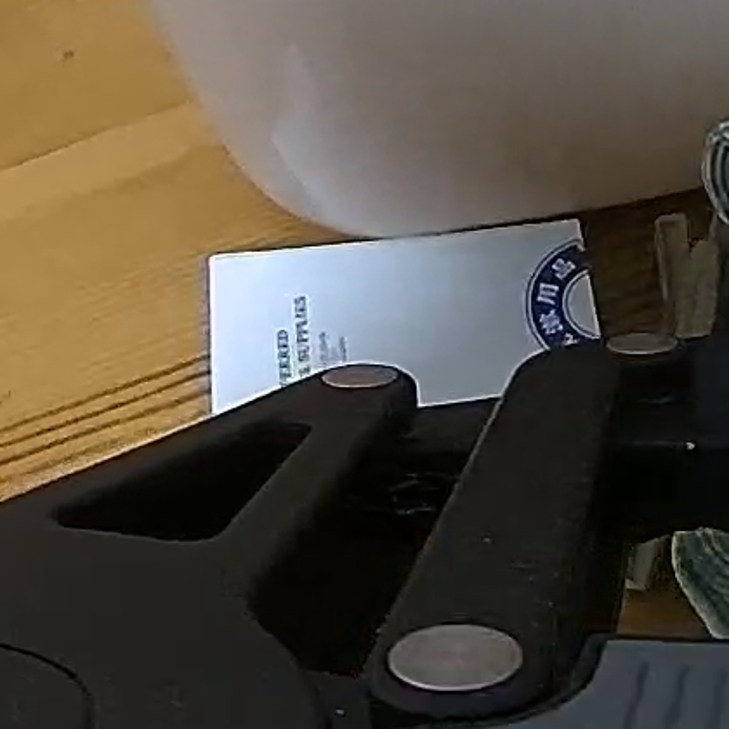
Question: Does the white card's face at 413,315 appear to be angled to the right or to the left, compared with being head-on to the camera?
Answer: Left.

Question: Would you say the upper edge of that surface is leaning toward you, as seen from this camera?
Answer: No.

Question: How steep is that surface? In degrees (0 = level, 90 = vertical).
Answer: 2 degrees.

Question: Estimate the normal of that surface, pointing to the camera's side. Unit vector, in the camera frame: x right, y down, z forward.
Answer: (-0.18, -0.37, -0.91)

